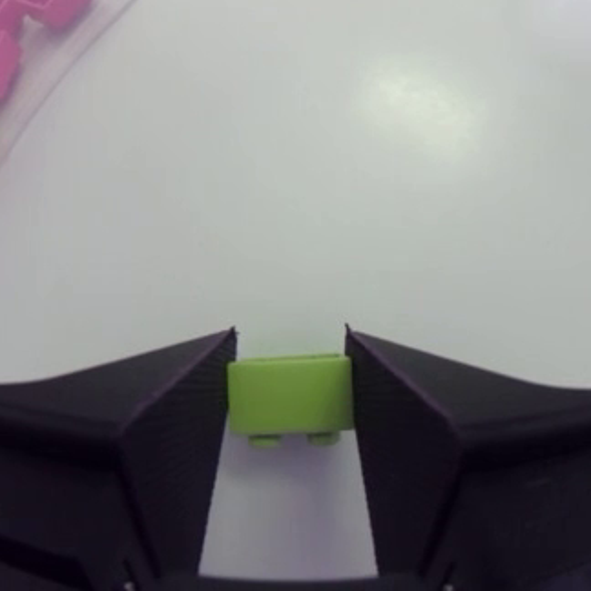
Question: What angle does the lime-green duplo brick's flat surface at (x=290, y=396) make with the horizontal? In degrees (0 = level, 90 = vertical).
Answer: 8 deg

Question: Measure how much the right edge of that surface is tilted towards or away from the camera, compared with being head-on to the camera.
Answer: 3 deg towards

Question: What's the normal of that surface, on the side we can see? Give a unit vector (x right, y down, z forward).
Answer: x=-0.04, y=0.03, z=-1.00

